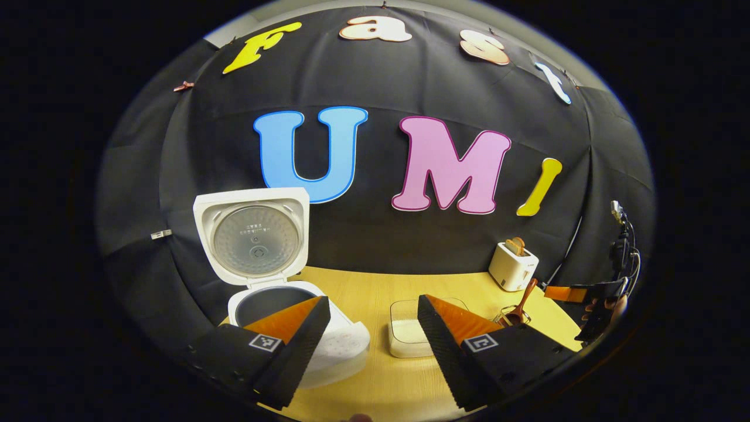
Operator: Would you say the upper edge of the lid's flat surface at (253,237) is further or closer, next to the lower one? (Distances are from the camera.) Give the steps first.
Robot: Normal (right, down, forward): x=0.64, y=0.37, z=-0.67
Result: Closer
